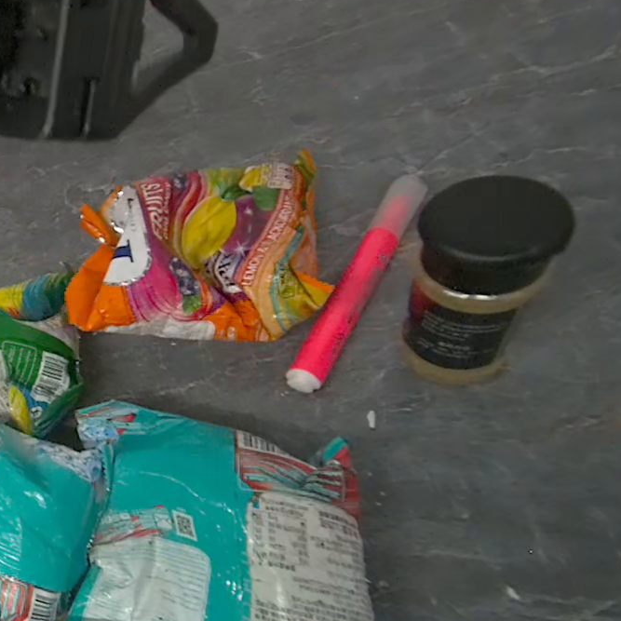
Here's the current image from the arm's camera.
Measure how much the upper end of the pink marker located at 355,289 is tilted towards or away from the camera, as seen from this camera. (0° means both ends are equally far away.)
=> away by 32°
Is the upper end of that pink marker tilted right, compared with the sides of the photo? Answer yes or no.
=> yes
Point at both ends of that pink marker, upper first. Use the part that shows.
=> 417,176 and 299,391
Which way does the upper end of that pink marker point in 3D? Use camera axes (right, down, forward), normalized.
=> [0.36, -0.80, 0.48]
